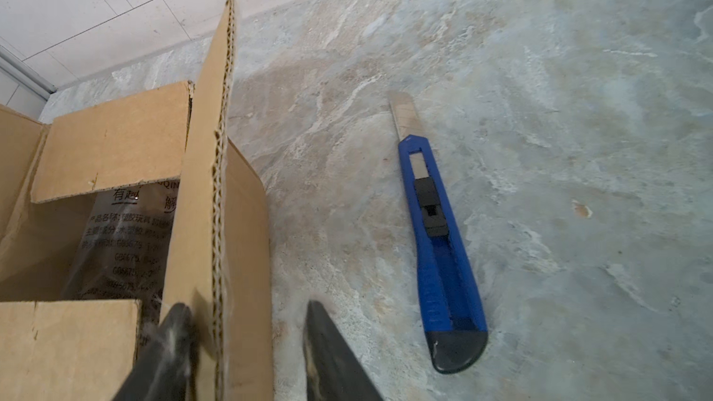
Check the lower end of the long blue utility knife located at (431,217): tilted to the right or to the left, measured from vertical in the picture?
right

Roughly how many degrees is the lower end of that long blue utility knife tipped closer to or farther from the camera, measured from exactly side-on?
closer by 26°

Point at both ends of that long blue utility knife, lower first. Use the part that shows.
(468,376) and (401,90)

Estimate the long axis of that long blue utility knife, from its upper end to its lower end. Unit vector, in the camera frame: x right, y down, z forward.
x=0.07, y=0.89, z=-0.44

